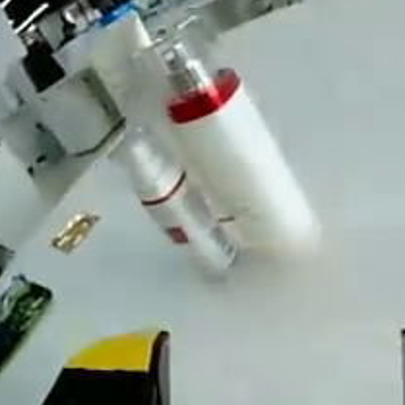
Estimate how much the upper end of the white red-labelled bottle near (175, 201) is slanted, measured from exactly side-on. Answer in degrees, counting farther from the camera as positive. -22
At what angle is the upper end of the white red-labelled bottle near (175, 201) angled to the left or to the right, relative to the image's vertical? 38 degrees to the left
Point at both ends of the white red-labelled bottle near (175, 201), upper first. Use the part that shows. (124, 132) and (228, 268)
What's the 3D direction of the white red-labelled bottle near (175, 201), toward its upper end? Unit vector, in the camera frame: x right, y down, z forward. [-0.55, -0.73, -0.40]
